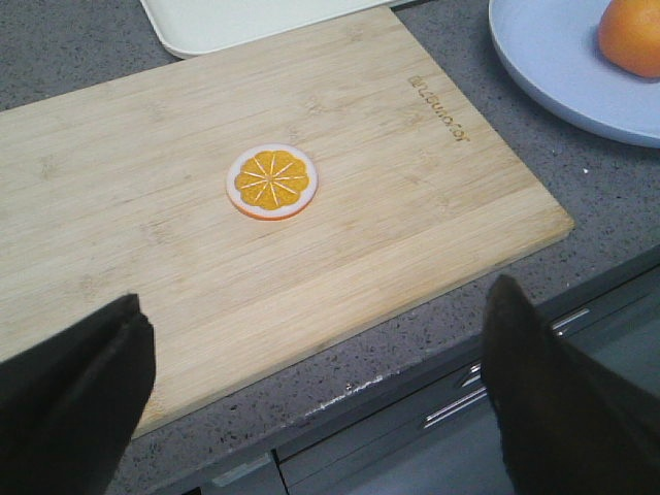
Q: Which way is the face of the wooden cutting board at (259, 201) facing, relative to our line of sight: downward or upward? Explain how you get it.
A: Normal (right, down, forward): [0.04, -0.49, -0.87]
Result: Up
